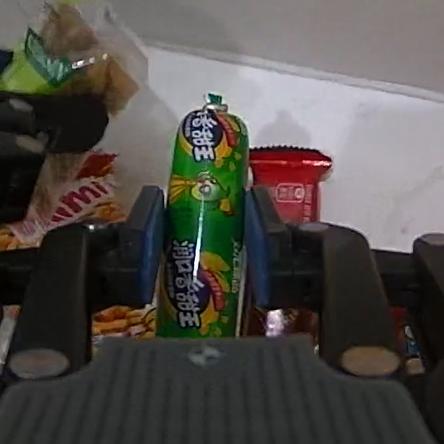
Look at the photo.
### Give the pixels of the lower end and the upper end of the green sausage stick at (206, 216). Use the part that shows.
(199, 339) and (212, 93)

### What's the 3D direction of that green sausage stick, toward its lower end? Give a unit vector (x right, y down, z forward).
[-0.04, 0.97, -0.22]

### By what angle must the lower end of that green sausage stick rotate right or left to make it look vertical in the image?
Turn it right by 3°.

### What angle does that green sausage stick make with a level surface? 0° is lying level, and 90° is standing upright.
1°.

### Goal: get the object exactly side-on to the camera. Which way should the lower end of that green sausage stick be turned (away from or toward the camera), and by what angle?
Turn it away from the camera by 14°.

